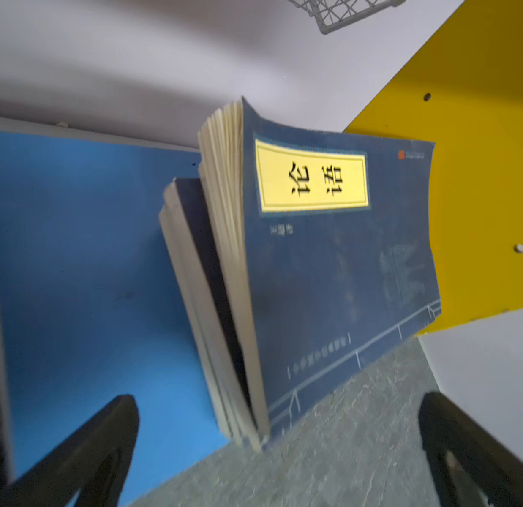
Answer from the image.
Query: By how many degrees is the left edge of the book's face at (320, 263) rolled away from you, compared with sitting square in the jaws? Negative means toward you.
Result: -36
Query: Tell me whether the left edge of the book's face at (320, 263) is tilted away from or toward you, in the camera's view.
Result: toward me
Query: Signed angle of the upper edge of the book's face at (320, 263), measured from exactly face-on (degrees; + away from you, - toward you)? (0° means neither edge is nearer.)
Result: 2
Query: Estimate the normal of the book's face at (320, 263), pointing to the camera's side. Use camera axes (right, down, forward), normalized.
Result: x=0.57, y=-0.04, z=-0.82
